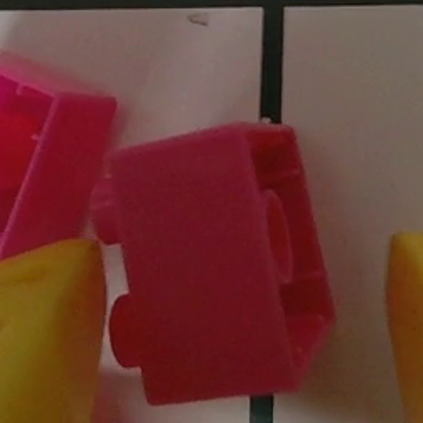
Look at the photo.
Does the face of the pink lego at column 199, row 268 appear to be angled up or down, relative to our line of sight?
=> Down.
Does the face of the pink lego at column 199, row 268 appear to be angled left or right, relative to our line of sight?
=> Left.
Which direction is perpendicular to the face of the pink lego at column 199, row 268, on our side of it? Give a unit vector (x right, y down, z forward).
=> [-0.24, 0.23, -0.94]
